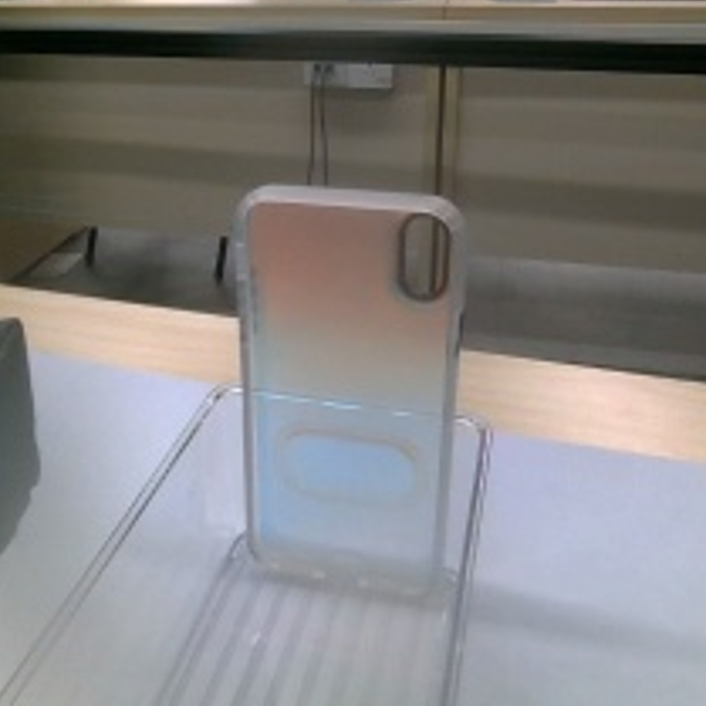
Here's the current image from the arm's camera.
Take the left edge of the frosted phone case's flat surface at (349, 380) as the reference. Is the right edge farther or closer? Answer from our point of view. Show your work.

Normal (right, down, forward): (-0.19, 0.44, -0.88)
Result: Closer

